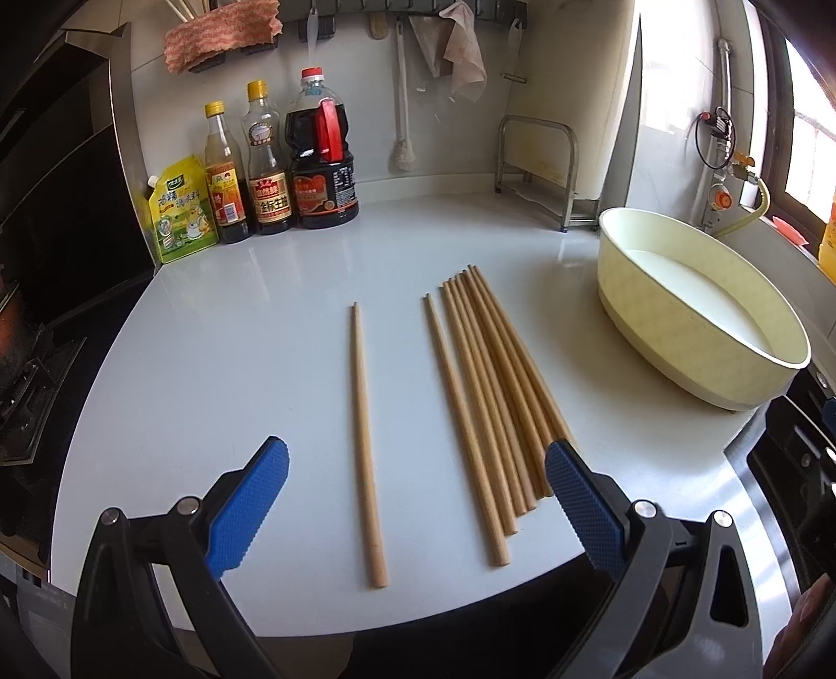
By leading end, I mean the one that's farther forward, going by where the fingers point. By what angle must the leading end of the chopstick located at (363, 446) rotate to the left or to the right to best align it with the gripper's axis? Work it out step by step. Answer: Ends: upper (356, 302); lower (379, 587)
Axis, lower to upper (right, down, forward): [-0.16, -0.66, 0.74]
Fingers: [-0.01, -0.23, 0.97]
Result: turn it to the right by 10 degrees
